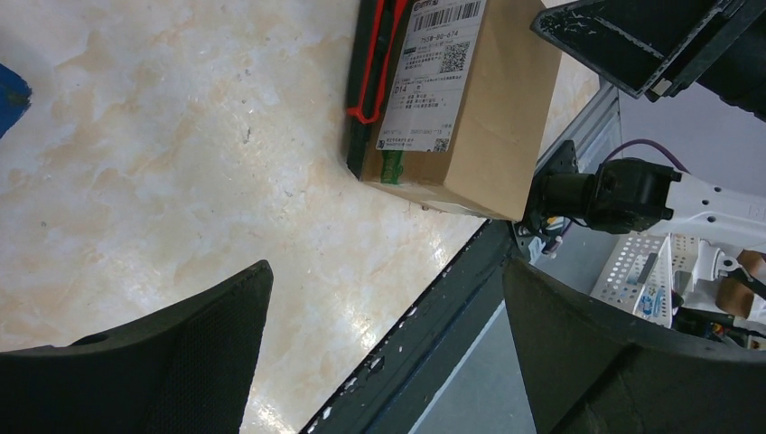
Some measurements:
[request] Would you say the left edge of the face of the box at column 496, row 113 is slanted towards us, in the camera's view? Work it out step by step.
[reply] Normal (right, down, forward): (0.66, 0.15, -0.74)
Result: yes
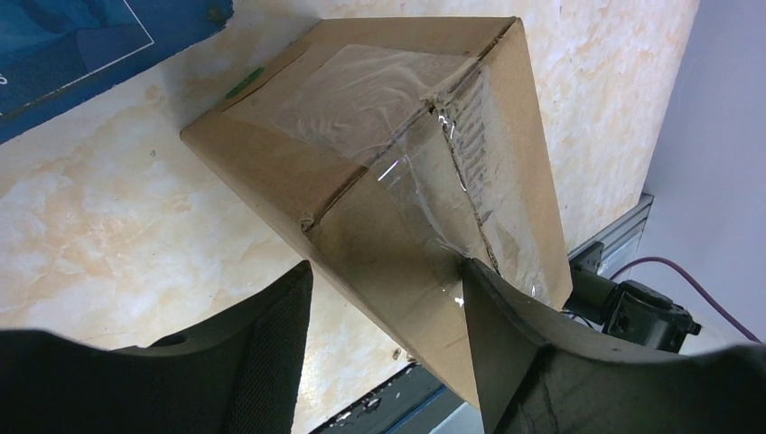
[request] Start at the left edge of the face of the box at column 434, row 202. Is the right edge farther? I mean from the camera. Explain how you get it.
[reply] Normal (right, down, forward): (0.61, 0.33, -0.72)
Result: yes
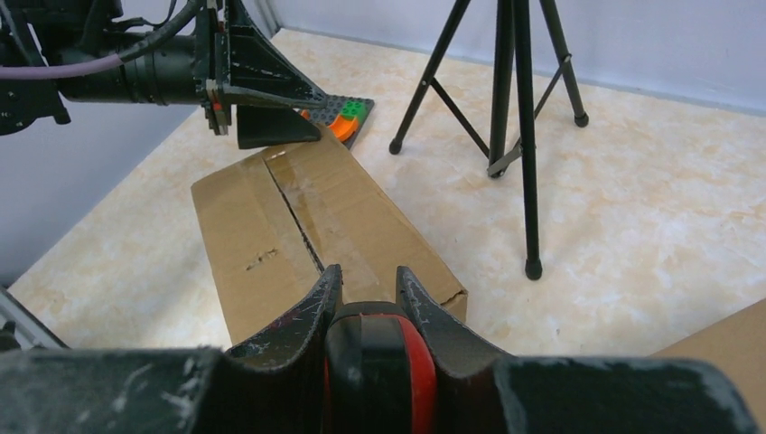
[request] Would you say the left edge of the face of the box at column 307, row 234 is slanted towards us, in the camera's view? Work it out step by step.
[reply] Normal (right, down, forward): (-0.20, -0.55, -0.81)
Result: no
